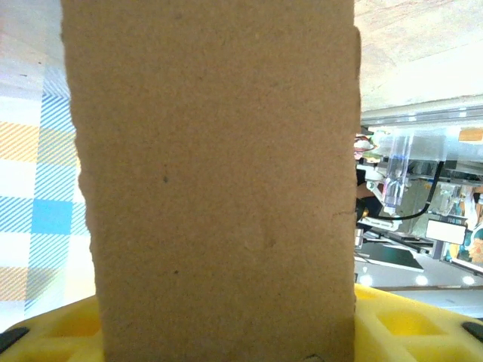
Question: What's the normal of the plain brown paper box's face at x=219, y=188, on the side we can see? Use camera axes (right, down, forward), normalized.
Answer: [0.11, 0.08, -0.99]

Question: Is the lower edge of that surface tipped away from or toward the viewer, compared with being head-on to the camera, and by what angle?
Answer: away by 6°

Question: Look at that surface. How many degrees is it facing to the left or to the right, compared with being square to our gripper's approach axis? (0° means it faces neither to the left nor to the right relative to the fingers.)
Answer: right by 7°

